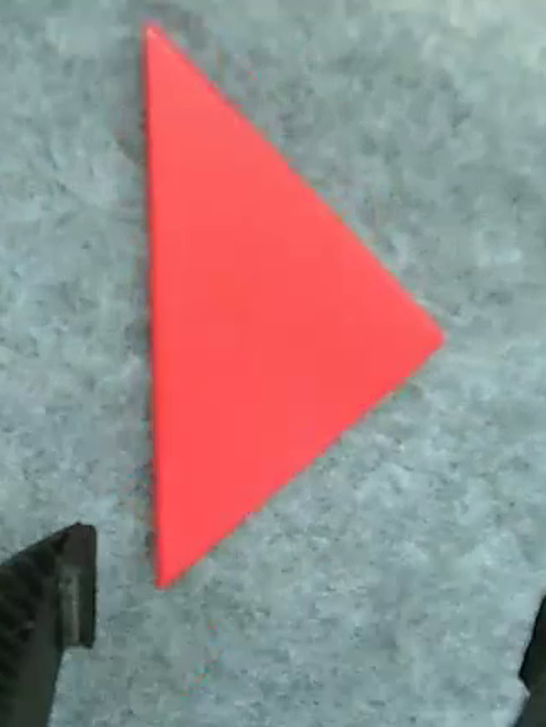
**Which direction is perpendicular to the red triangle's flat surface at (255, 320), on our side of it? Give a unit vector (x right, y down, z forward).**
(0.18, 0.26, -0.95)

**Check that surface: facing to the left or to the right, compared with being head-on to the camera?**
right

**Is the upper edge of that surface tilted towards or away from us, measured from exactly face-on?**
towards

